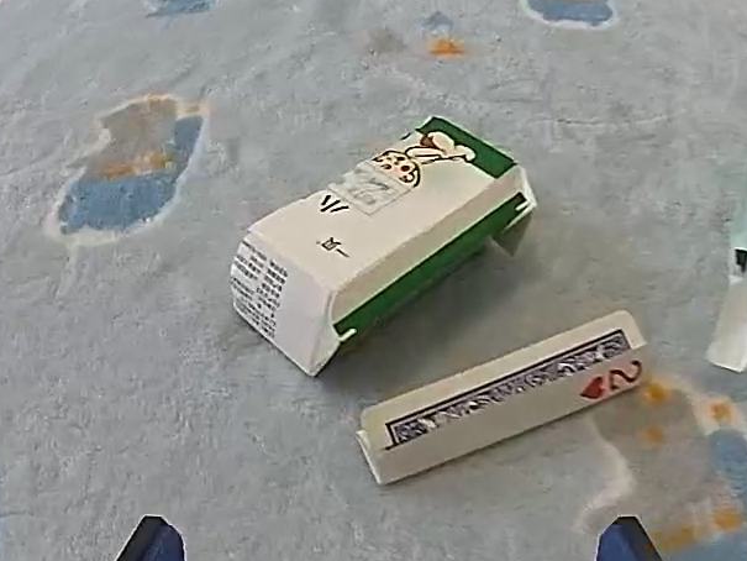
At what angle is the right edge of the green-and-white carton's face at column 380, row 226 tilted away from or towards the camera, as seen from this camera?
0 deg
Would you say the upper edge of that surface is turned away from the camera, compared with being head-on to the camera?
yes
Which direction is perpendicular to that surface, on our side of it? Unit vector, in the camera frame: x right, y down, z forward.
[-0.01, -0.71, -0.70]
